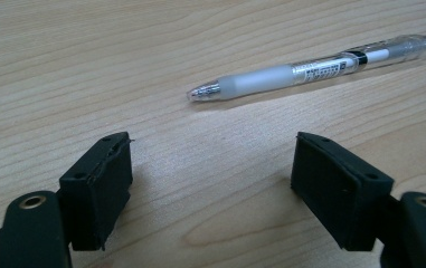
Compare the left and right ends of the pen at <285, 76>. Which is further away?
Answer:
Right.
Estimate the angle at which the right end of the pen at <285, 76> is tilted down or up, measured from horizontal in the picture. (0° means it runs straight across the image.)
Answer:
13° up.
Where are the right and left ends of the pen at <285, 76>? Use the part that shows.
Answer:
<425, 44> and <187, 97>
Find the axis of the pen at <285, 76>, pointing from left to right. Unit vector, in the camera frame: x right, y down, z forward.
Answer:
(0.95, -0.23, 0.20)
